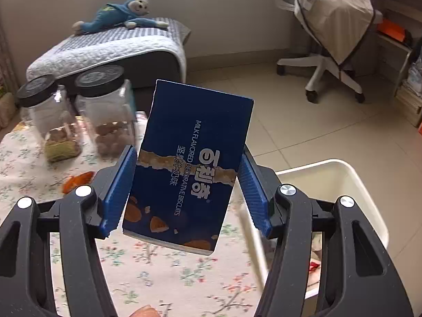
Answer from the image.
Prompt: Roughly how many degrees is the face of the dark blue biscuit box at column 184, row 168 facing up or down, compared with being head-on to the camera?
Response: 9 deg down

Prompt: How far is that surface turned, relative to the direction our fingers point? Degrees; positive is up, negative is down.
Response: 26

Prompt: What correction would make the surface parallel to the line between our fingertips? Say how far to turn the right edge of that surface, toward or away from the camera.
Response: Turn it 4 deg away from the camera

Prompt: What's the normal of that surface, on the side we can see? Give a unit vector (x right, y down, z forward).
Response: [0.06, 0.11, -0.99]

